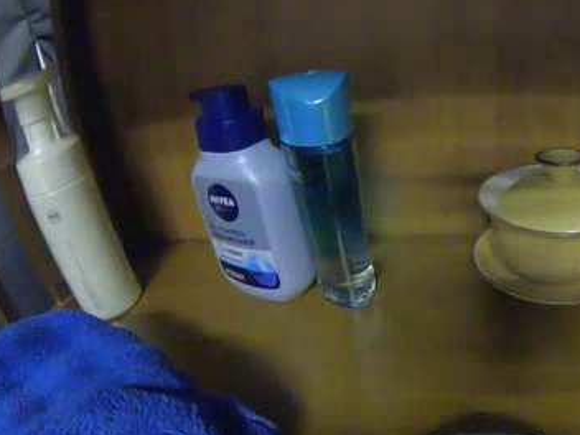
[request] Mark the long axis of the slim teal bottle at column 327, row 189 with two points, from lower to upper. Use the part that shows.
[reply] column 349, row 307 and column 311, row 70
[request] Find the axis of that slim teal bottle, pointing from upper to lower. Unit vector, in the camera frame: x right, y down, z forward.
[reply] [0.19, 0.87, 0.46]
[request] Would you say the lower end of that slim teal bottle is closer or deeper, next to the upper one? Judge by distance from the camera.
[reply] deeper
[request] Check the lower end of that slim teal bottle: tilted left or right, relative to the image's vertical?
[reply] right
